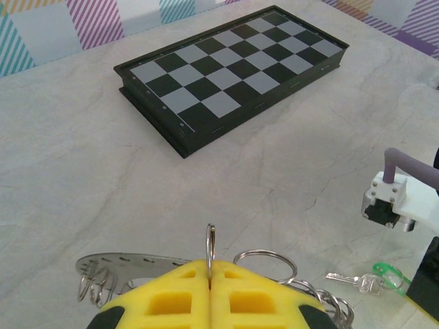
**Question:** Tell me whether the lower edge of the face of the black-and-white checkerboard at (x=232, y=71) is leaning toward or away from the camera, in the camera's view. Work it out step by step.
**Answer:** Normal (right, down, forward): [0.07, -0.59, -0.80]
Result: Toward the camera

